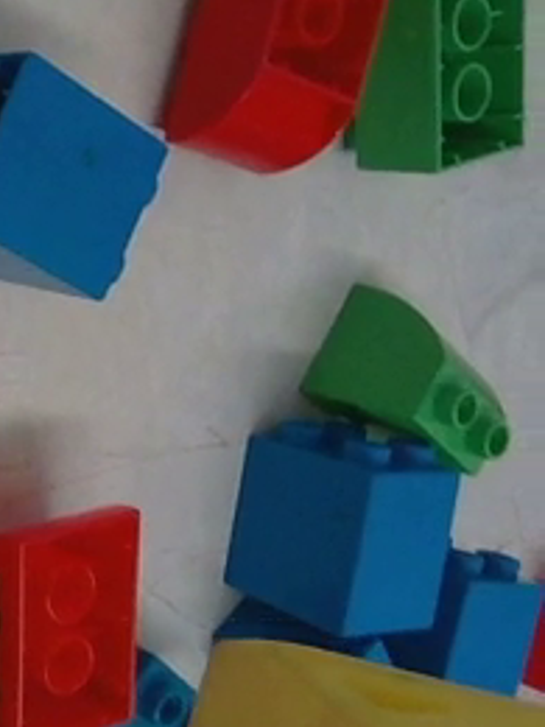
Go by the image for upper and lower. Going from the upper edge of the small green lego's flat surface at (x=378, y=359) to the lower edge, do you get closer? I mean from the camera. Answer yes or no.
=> Yes
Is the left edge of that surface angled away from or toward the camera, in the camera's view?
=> Away
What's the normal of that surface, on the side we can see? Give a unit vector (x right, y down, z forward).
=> (-0.41, -0.45, -0.80)
